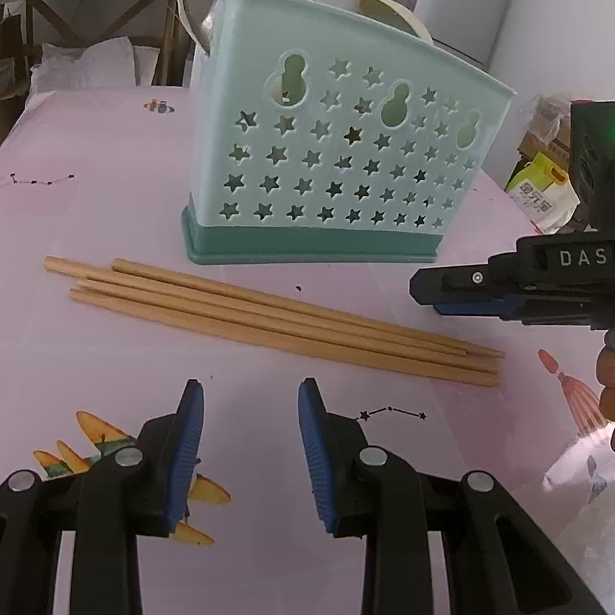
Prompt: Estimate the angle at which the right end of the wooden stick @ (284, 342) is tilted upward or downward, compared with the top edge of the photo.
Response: downward by 12°

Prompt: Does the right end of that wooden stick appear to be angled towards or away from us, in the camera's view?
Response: away from us

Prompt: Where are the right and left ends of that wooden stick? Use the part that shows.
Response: (499, 382) and (69, 294)

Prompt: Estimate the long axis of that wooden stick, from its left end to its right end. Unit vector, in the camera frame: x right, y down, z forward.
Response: [0.96, 0.21, 0.21]

